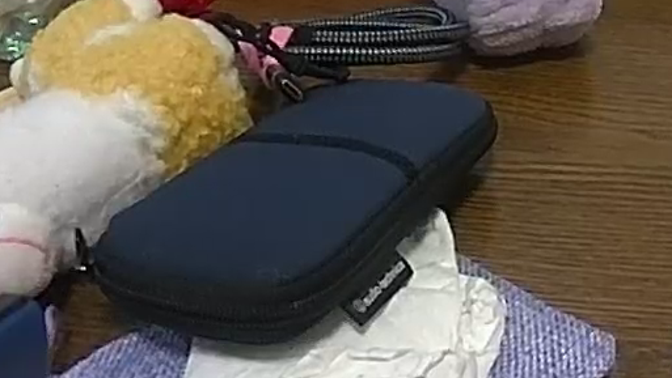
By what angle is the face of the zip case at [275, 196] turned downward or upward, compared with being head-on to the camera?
60° upward
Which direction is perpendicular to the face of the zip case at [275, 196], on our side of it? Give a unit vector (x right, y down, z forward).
x=-0.05, y=-0.87, z=-0.49
